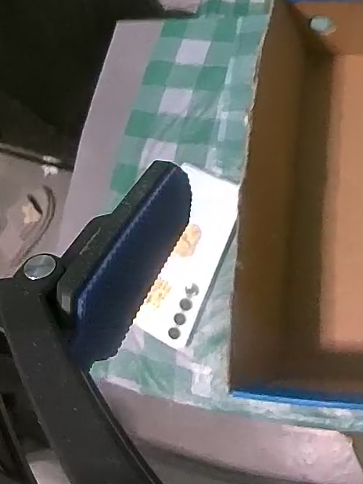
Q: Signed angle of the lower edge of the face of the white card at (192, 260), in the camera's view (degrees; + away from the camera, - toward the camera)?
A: -8
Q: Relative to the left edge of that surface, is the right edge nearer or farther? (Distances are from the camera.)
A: Nearer
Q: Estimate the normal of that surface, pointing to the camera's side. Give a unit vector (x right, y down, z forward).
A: [-0.44, -0.17, -0.88]
